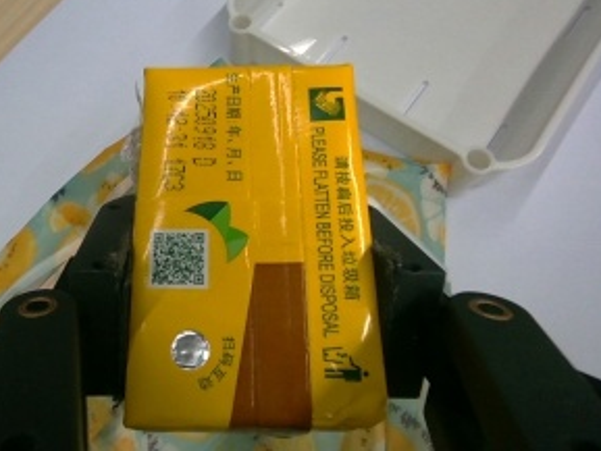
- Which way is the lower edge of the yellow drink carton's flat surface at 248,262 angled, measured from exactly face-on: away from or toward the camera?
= toward
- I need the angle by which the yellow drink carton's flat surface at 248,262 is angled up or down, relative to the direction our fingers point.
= 39 degrees up
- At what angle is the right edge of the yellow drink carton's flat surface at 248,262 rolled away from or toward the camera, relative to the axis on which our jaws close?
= 2 degrees toward
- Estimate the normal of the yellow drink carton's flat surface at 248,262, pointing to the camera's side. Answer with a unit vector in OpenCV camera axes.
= x=0.18, y=-0.30, z=-0.94
